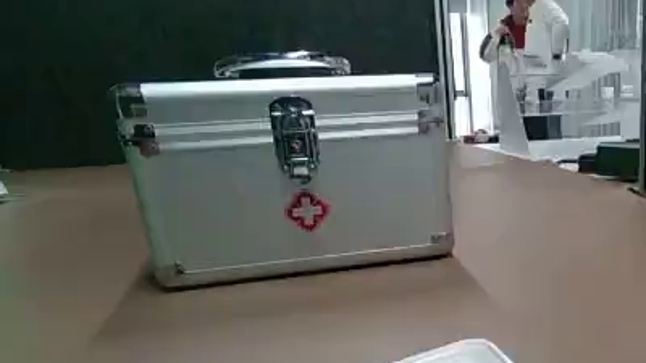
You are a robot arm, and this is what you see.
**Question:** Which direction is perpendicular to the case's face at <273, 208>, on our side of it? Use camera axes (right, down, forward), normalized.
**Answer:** [0.05, 0.12, -0.99]

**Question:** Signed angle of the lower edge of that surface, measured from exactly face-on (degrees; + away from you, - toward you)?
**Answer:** 9

